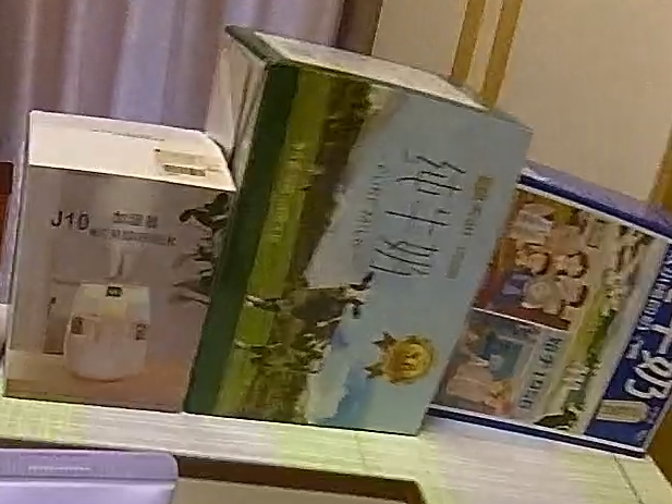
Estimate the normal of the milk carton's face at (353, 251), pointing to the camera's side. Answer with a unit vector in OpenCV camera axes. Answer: x=0.32, y=0.44, z=-0.84
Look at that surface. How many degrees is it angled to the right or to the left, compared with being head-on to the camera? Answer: right by 22 degrees
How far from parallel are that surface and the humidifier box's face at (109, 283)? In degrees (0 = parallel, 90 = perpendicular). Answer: 1 degree
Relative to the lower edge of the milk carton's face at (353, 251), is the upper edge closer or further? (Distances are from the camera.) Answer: closer
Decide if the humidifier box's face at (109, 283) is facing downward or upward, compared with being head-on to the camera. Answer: down
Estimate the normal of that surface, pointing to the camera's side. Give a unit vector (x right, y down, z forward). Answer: x=0.32, y=0.42, z=-0.85
